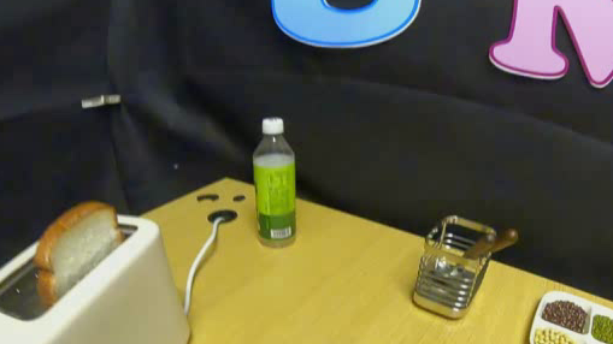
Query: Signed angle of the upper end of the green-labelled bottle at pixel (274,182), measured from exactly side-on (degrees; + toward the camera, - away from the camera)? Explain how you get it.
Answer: Ends: upper (274,118); lower (276,246)
Axis, lower to upper (right, down, forward): (0.01, -0.98, -0.19)
Result: 13
